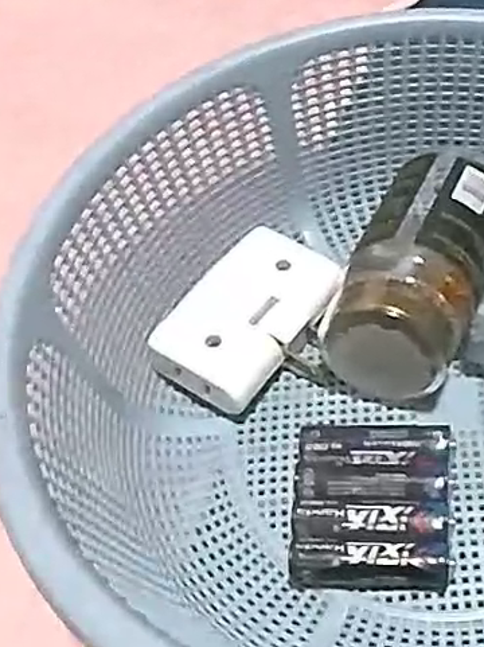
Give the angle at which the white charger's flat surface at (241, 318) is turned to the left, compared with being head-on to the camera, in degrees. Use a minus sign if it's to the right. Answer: 2
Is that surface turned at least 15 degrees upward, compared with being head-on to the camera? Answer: yes
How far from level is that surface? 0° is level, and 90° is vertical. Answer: 9 degrees
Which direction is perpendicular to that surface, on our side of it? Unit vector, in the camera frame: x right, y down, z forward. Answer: [-0.02, -0.60, -0.80]
